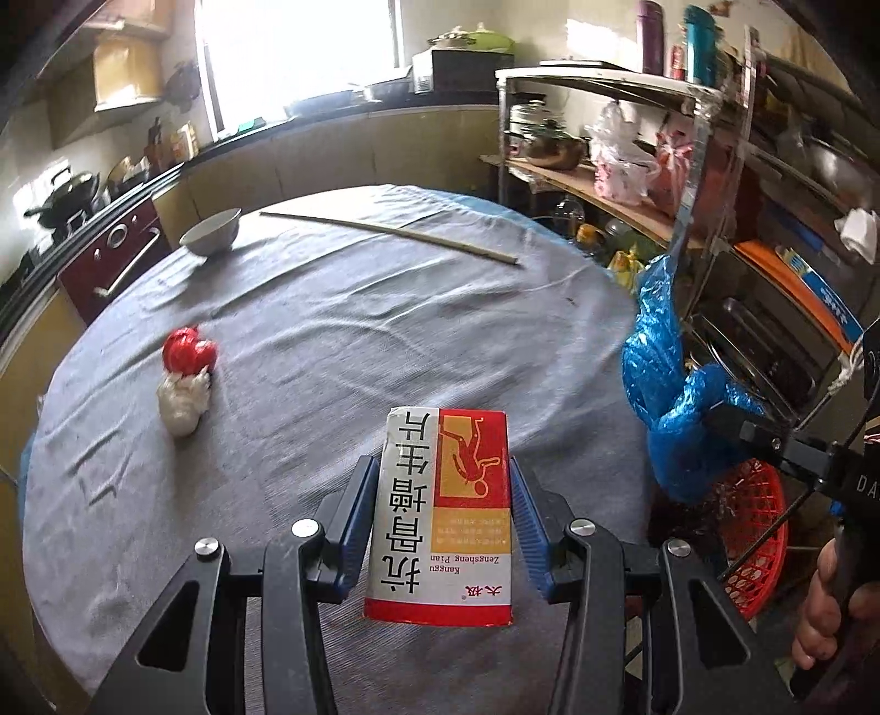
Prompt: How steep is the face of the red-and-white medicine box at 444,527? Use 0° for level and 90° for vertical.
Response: 7°

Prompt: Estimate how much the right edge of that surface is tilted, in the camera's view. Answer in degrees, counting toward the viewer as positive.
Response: -4

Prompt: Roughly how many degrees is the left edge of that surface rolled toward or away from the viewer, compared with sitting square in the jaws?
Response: toward the viewer by 2°

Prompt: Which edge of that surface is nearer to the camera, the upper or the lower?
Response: the lower edge

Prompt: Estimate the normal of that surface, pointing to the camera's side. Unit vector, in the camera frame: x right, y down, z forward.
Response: x=0.06, y=-0.66, z=-0.75

